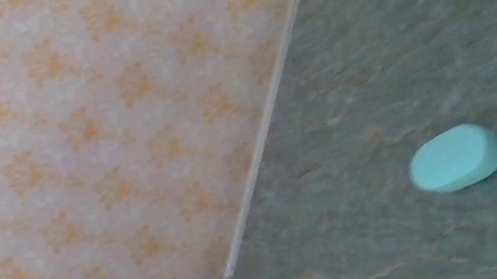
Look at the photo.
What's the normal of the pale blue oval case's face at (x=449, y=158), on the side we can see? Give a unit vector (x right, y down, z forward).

(-0.83, -0.17, -0.53)

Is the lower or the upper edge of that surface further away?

Upper.

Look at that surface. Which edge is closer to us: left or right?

Right.

